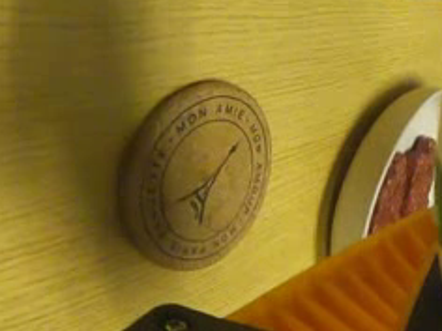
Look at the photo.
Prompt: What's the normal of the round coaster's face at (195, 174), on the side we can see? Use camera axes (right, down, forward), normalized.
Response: (0.76, 0.25, -0.60)

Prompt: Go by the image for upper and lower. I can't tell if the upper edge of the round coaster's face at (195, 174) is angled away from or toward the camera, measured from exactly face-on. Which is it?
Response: toward

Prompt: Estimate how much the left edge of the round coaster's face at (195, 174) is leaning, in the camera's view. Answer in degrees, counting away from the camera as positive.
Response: -49

